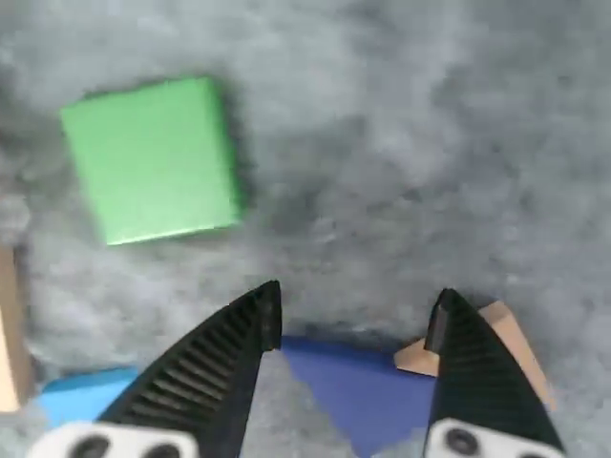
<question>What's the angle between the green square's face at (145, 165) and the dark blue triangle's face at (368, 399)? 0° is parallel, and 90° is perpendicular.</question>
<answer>9 degrees.</answer>
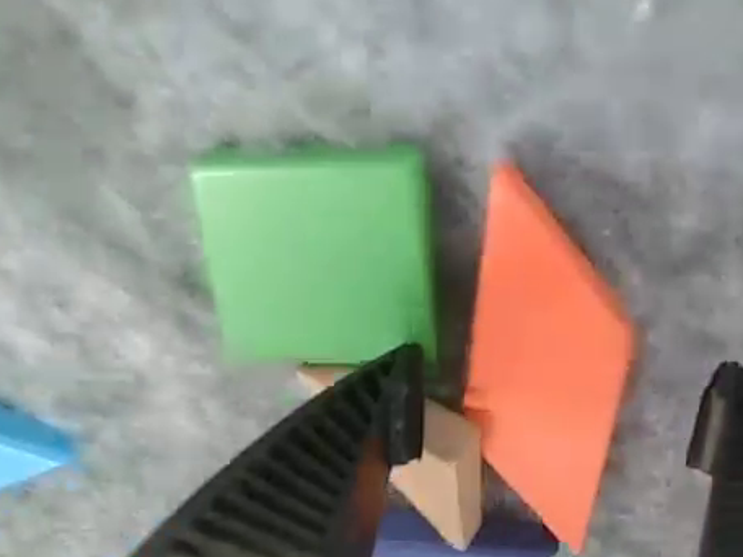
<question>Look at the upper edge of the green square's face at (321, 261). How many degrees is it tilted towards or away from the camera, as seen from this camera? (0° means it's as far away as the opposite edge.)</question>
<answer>30 degrees towards.</answer>
